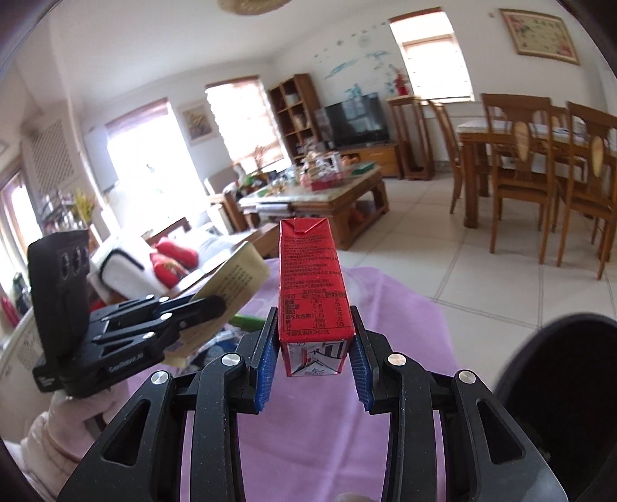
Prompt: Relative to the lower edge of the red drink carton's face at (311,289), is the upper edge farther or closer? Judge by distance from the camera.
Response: Farther.

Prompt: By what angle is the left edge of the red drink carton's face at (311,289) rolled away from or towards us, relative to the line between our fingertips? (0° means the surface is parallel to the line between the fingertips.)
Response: 2 degrees away.

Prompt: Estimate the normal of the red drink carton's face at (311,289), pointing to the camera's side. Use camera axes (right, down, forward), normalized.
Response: [-0.03, -0.74, -0.67]

